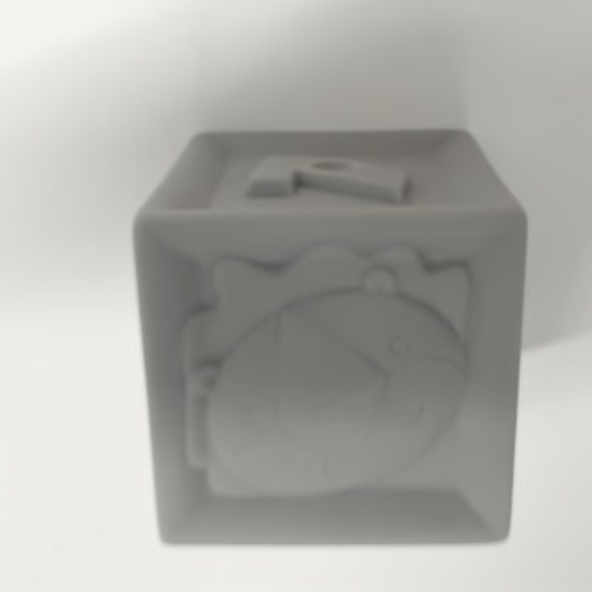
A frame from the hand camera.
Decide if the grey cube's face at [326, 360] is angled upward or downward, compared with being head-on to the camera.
down
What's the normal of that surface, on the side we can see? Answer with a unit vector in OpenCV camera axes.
(-0.03, 0.35, -0.94)
